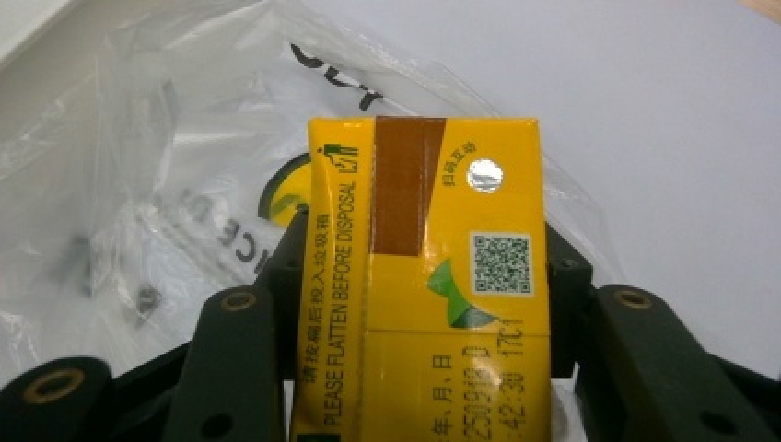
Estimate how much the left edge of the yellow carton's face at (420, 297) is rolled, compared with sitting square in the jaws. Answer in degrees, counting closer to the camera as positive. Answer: -3
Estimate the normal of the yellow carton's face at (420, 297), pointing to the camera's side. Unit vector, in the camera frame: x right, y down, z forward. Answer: (-0.04, -0.22, -0.97)
